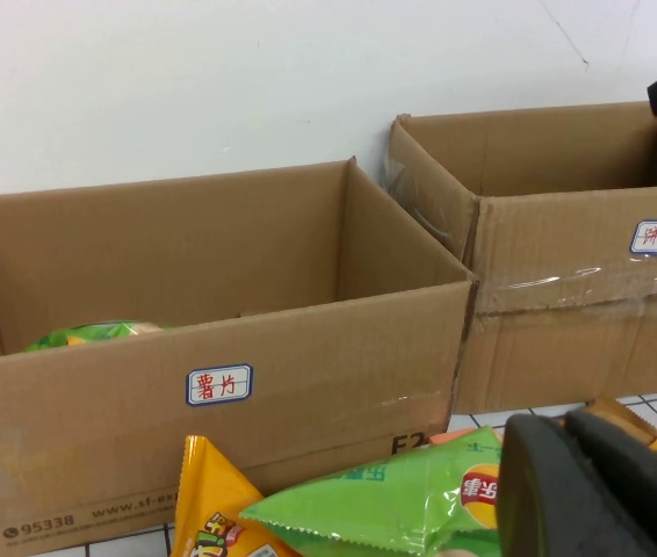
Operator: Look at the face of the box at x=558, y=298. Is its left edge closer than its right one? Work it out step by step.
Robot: Normal (right, down, forward): [0.20, 0.53, -0.82]
Result: yep
